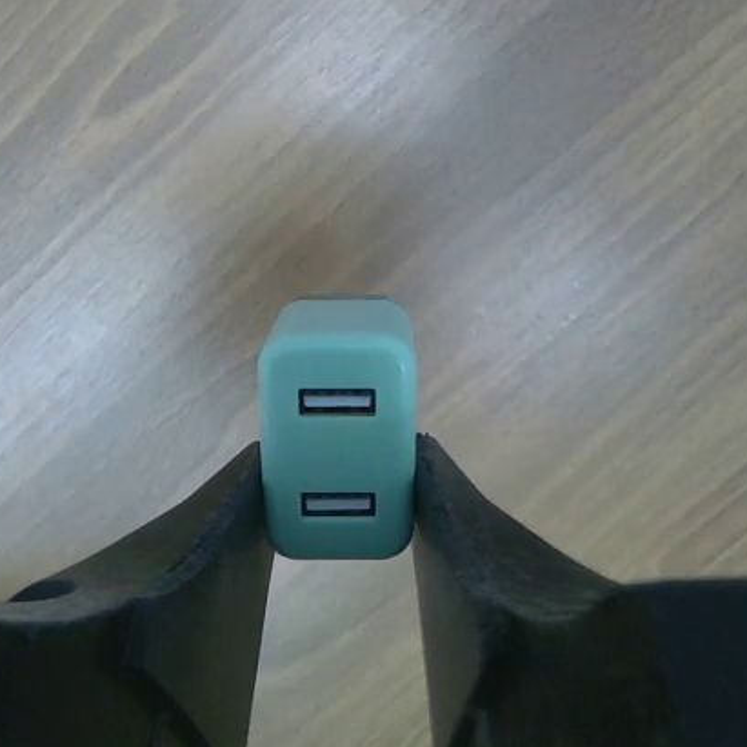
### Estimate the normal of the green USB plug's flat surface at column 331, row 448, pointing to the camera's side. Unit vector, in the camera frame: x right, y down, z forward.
(0.03, 0.26, -0.96)

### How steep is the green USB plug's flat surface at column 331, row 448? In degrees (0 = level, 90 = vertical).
4 degrees.

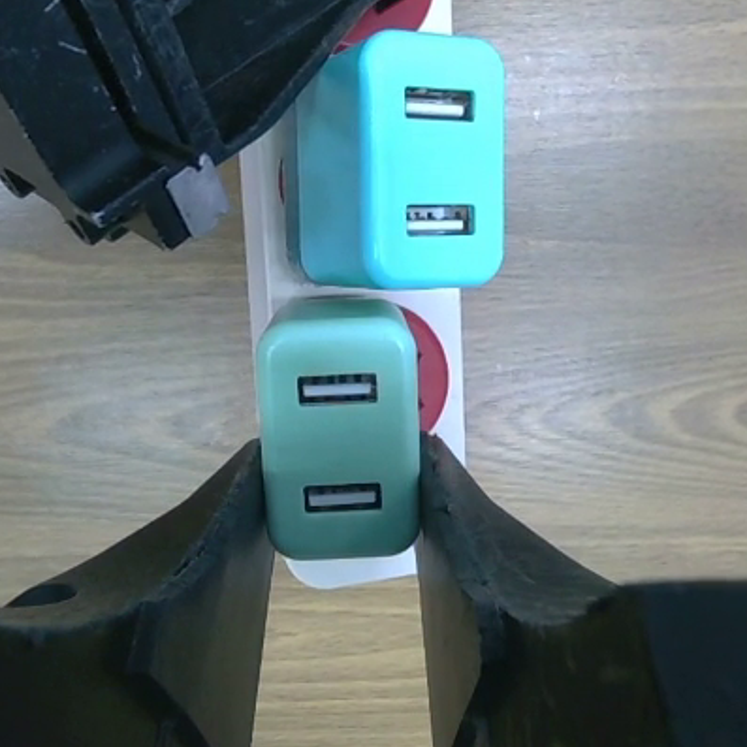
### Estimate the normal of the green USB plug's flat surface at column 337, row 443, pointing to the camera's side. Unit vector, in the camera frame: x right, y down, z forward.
(0.07, 0.16, -0.98)

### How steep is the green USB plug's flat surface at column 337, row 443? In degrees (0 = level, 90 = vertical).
8 degrees.

